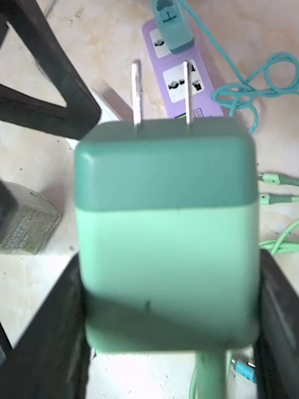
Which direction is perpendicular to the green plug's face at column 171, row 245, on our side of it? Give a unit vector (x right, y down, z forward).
[-0.09, 0.41, -0.91]
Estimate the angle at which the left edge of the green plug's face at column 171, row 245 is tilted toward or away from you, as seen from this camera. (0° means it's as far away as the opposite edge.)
away by 2 degrees
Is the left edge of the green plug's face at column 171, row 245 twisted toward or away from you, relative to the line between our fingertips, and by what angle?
away by 3 degrees
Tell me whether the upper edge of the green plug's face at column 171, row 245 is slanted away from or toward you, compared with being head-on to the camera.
toward
